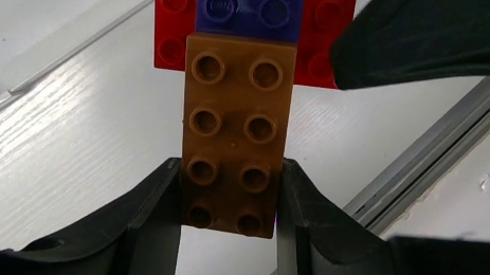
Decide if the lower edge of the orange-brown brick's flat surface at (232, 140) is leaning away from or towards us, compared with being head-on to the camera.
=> away
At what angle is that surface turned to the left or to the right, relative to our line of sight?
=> 5° left
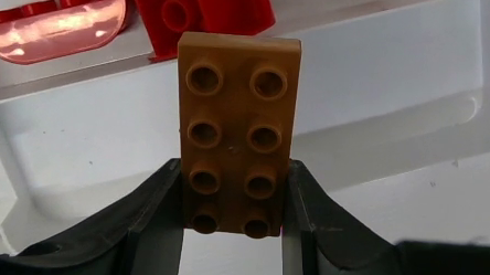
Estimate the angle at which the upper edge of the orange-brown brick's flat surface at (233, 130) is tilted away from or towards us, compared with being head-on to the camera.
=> 26° towards
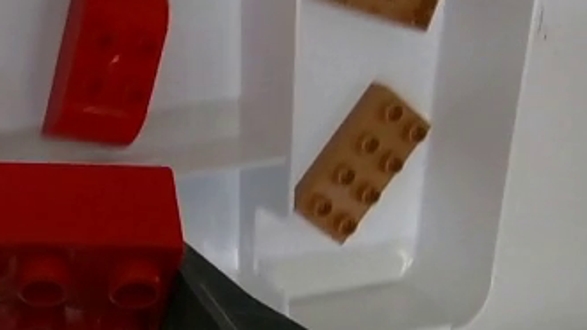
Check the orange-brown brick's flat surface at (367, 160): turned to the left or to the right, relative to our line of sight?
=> right
